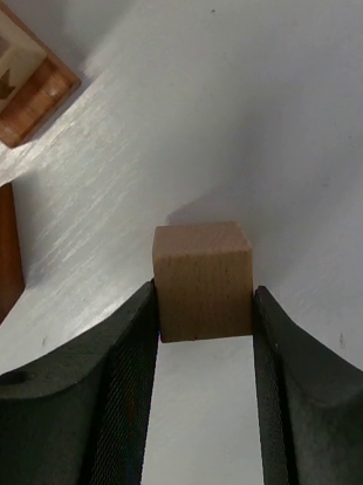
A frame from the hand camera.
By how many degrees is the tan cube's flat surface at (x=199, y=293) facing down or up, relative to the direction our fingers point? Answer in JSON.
{"direction": "up", "degrees": 31}

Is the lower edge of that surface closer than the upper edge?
No.

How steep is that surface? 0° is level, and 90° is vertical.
2°.

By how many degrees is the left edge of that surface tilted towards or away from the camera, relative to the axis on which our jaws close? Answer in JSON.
{"direction": "towards", "degrees": 4}

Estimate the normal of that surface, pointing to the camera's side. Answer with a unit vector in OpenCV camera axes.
[-0.03, 0.35, -0.94]

